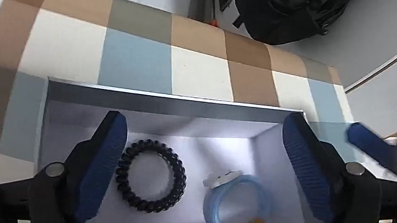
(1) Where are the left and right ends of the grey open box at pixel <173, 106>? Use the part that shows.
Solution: <47, 87> and <300, 115>
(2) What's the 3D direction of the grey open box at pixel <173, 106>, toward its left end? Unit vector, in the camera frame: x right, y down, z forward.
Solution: [-0.87, -0.08, -0.48]
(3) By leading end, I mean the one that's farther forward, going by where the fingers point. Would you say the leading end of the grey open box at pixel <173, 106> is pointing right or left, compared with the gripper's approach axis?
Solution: right
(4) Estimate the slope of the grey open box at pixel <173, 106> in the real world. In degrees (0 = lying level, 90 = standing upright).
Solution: 0 degrees
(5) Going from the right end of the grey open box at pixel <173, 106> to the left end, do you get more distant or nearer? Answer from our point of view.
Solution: nearer
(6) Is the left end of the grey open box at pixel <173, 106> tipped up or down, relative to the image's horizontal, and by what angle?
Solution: 6 degrees up
